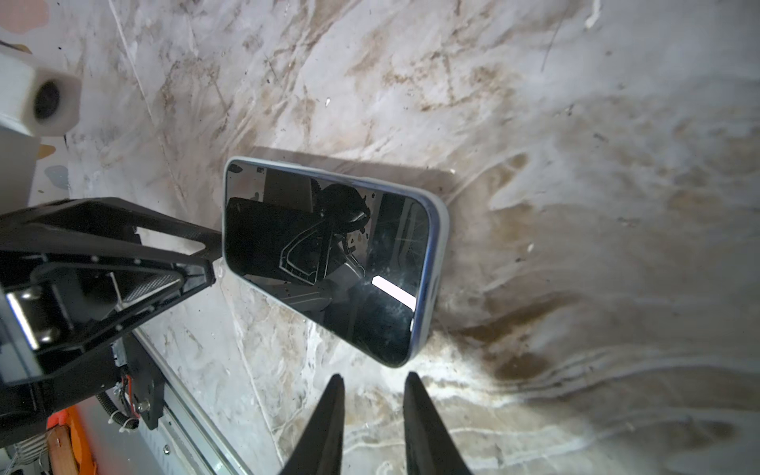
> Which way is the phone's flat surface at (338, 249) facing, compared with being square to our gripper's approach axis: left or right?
Left.
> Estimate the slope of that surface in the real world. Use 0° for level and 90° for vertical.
1 degree.
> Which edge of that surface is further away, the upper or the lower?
The lower edge.
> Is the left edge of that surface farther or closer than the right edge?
Farther.
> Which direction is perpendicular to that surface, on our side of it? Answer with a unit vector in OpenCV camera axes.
x=-0.52, y=0.12, z=-0.85
